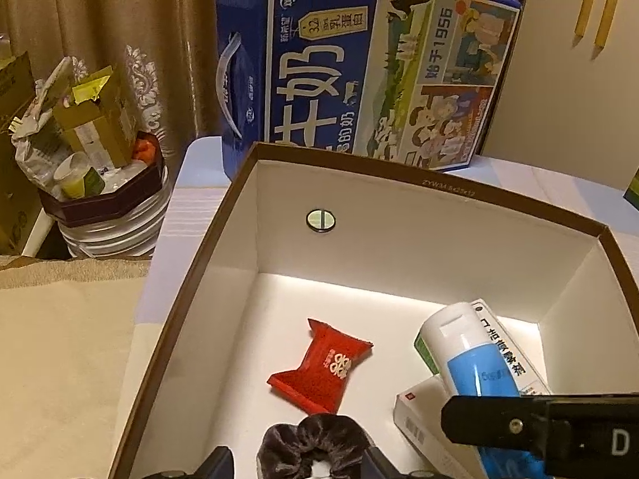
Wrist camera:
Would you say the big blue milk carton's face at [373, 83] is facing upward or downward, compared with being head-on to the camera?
downward
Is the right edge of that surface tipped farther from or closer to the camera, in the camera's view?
farther from the camera
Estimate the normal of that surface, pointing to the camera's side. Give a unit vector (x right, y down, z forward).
(0.49, 0.62, -0.61)
